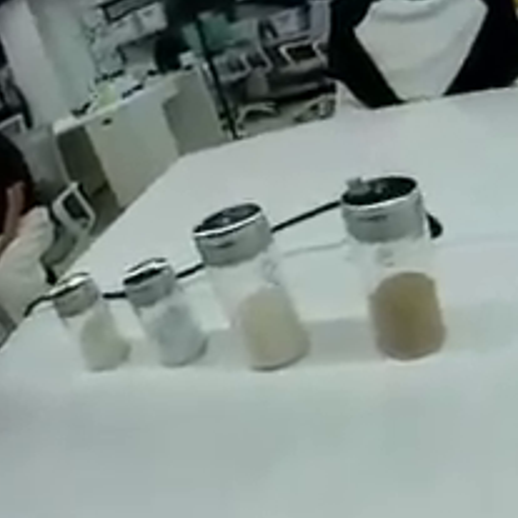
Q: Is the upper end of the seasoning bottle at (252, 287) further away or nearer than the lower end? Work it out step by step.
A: Ends: upper (223, 209); lower (282, 365)
Axis, lower to upper (right, down, forward): (-0.31, -0.87, -0.38)
Result: Nearer.
